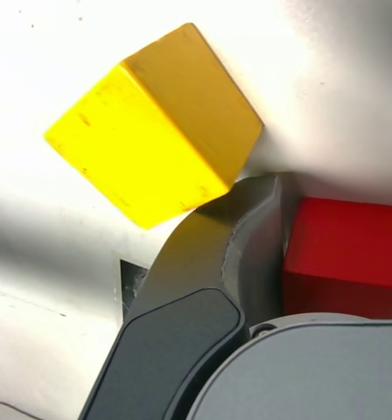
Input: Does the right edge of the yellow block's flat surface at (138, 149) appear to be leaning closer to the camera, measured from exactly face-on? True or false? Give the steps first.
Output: Normal (right, down, forward): (-0.37, 0.60, -0.71)
Result: true
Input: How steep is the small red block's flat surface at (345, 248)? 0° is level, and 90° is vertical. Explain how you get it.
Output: Normal (right, down, forward): (-0.20, -0.75, -0.62)
Up: (-0.39, 0.64, -0.66)
Result: 90°
